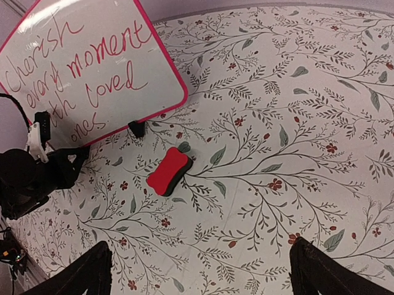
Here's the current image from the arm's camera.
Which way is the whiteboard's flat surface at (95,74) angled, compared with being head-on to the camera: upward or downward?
Downward.
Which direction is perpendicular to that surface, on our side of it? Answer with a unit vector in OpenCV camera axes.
x=-0.04, y=0.66, z=-0.75
